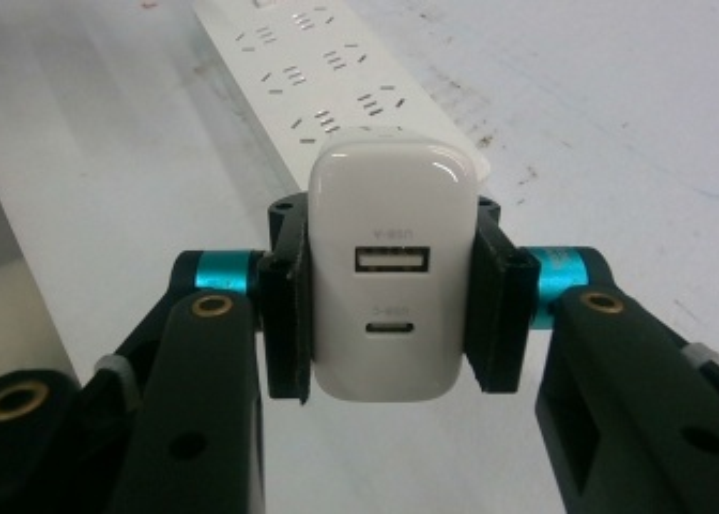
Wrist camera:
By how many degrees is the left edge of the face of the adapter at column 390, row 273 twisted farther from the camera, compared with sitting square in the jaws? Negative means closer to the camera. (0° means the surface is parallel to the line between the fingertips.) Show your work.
Normal (right, down, forward): x=0.02, y=0.27, z=-0.96
Line between the fingertips: x=1.00, y=0.01, z=0.04
Result: 1
